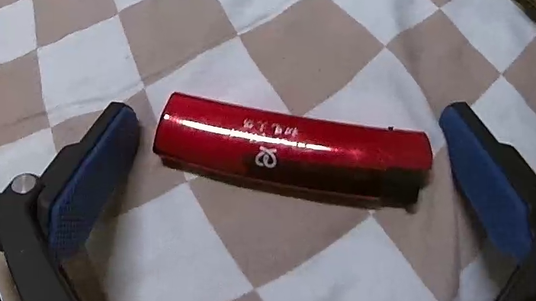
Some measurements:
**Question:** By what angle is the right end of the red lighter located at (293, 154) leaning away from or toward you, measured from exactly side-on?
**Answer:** 2° toward

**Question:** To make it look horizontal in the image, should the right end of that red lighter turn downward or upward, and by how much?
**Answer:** Turn it 11° up

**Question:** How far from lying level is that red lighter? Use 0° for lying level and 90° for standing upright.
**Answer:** 0°

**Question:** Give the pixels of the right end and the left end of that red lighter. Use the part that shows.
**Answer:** (430, 175) and (158, 120)

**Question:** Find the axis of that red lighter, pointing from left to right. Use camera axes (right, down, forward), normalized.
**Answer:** [0.97, 0.22, -0.10]

